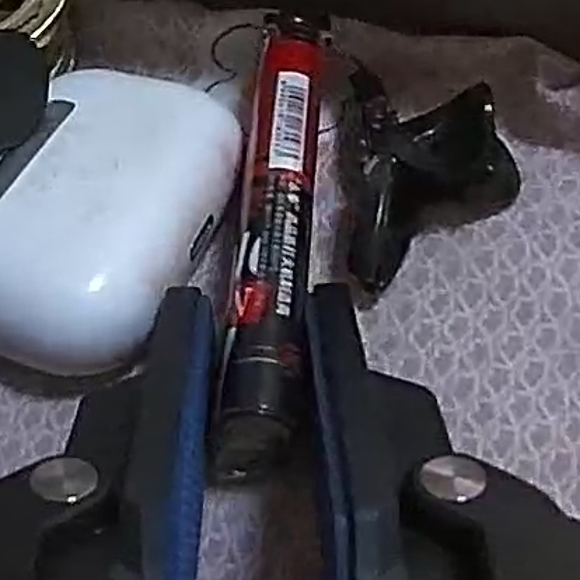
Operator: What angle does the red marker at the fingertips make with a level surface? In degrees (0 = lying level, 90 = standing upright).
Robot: 6 degrees
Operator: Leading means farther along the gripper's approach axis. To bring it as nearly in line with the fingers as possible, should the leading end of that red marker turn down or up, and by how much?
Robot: turn it 33 degrees down
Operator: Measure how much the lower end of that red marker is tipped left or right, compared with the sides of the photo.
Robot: 6 degrees left
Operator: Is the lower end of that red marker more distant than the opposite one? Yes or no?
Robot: no
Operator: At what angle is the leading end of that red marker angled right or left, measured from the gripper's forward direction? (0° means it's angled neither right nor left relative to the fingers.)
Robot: 7 degrees right
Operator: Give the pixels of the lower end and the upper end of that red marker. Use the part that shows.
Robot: column 247, row 485 and column 297, row 17
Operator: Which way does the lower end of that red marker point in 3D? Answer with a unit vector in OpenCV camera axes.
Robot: x=-0.08, y=0.87, z=-0.48
